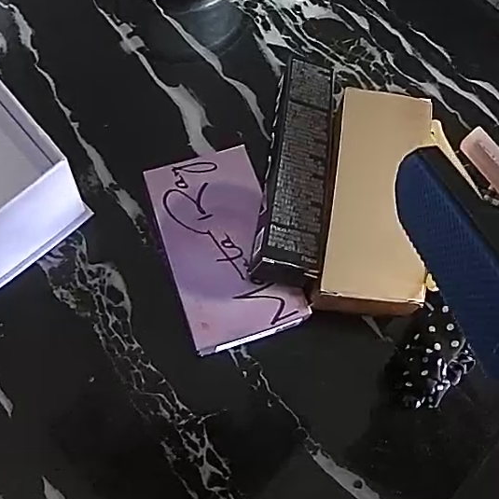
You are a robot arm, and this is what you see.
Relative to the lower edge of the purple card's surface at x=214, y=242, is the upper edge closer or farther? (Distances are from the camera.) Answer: Farther
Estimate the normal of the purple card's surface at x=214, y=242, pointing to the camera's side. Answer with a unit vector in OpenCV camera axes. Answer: (0.07, -0.30, -0.95)
